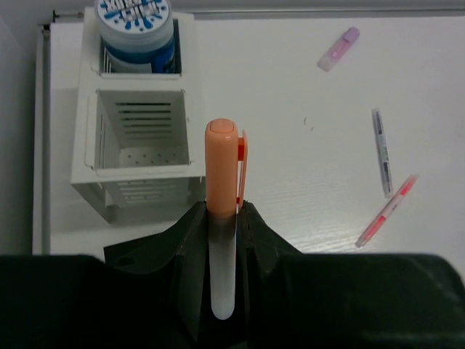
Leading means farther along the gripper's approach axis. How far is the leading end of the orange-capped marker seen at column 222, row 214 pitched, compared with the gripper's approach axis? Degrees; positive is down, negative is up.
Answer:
-71
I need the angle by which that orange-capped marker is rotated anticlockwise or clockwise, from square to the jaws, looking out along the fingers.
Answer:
3° clockwise
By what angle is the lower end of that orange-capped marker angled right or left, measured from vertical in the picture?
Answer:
1° left
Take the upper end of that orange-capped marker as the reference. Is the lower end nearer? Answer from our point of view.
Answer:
no
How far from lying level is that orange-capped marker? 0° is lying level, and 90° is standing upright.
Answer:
54°
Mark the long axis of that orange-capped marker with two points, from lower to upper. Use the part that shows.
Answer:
column 220, row 318 and column 225, row 119
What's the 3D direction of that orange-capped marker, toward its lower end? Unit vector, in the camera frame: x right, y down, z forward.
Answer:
x=-0.04, y=0.85, z=0.52
